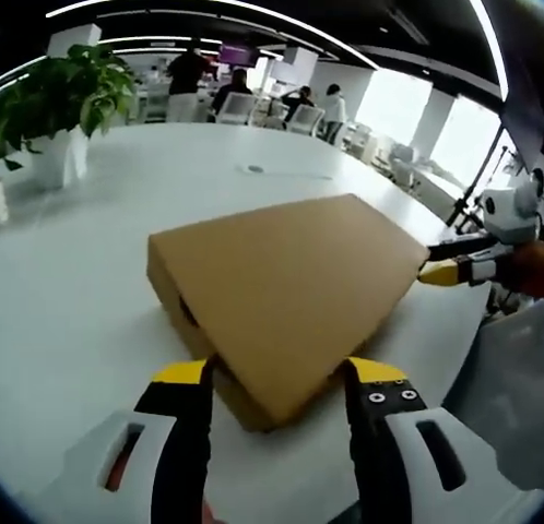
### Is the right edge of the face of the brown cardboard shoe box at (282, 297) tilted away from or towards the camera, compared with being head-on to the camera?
away

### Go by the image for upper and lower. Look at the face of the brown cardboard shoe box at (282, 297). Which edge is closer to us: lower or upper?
lower

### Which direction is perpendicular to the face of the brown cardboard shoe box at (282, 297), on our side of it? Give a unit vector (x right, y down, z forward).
[0.25, -0.70, -0.67]

